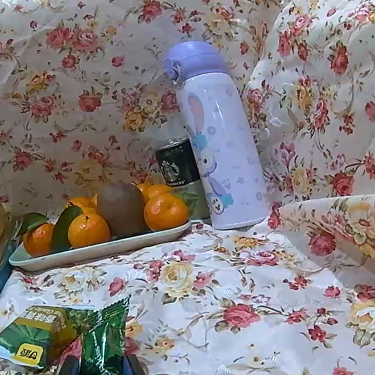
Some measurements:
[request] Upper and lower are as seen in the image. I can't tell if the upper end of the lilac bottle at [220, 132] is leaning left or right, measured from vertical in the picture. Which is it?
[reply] left
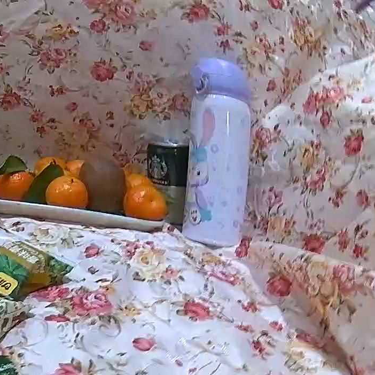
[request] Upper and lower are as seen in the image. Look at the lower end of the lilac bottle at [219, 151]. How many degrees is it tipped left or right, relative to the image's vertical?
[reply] left by 5°
